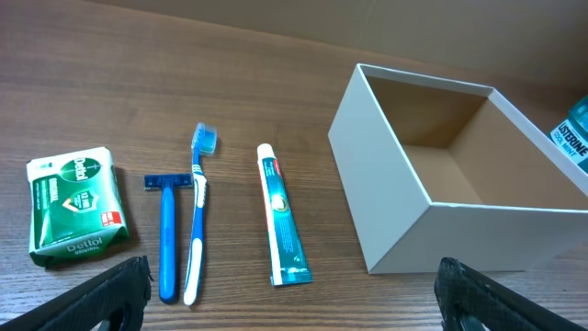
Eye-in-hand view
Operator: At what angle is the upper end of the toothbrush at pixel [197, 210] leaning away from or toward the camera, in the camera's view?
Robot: 38° away
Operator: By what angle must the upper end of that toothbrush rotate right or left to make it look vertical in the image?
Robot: turn it 3° left
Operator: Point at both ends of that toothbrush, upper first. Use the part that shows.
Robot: [202, 123] and [193, 305]
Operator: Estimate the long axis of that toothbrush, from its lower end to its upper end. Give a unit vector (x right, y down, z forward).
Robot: (-0.17, -0.73, 0.67)
